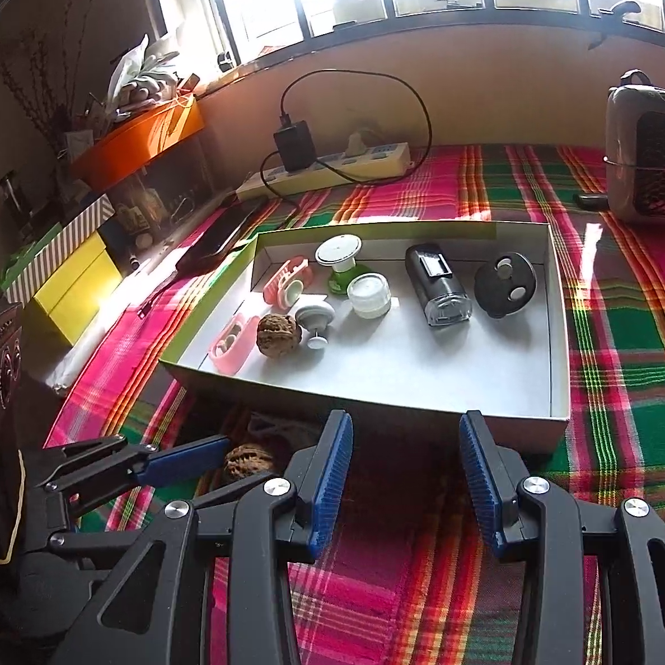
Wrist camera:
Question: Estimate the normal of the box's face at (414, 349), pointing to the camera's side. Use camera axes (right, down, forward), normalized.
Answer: (-0.32, -0.66, -0.68)

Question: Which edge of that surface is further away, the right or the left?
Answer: the left edge

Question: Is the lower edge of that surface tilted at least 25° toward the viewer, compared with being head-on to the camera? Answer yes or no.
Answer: yes

